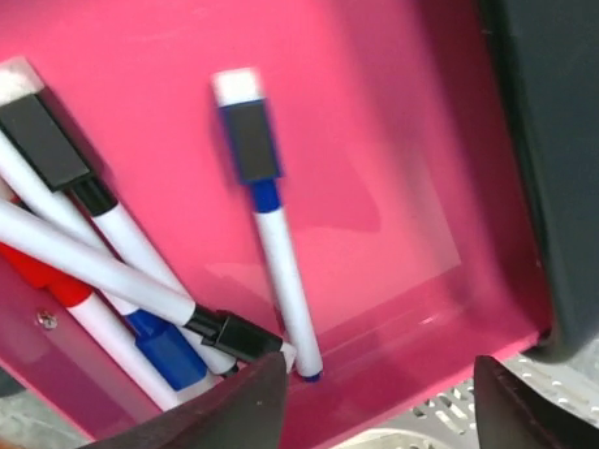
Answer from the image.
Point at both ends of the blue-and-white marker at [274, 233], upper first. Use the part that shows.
[232, 70] and [313, 380]
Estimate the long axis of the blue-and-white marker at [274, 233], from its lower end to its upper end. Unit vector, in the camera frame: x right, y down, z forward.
(-0.19, -0.89, -0.42)
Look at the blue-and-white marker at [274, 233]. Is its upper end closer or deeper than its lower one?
closer
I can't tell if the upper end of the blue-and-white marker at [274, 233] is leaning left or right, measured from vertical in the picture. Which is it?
left
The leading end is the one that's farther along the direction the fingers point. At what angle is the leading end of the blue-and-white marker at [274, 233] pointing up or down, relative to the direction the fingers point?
up by 75 deg
